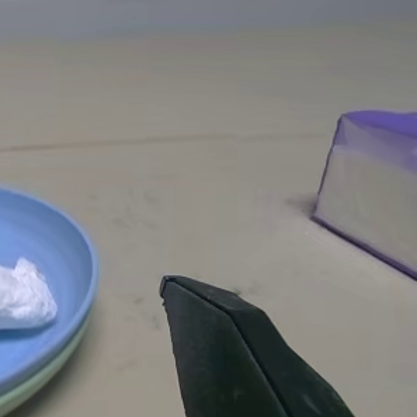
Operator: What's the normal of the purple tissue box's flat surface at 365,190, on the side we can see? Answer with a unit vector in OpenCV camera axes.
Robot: (-0.85, 0.05, -0.52)
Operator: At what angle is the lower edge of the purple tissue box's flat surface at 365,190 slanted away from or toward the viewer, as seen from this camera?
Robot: Away by 3 degrees.
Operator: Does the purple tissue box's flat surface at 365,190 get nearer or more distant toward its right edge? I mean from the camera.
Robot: Nearer.
